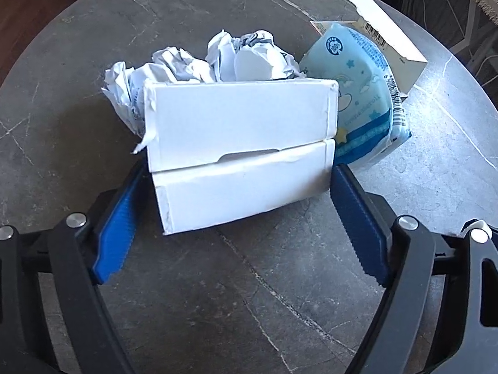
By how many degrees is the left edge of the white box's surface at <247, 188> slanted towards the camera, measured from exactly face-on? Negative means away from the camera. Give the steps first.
Normal (right, down, forward): [0.36, 0.37, -0.85]
Result: 23

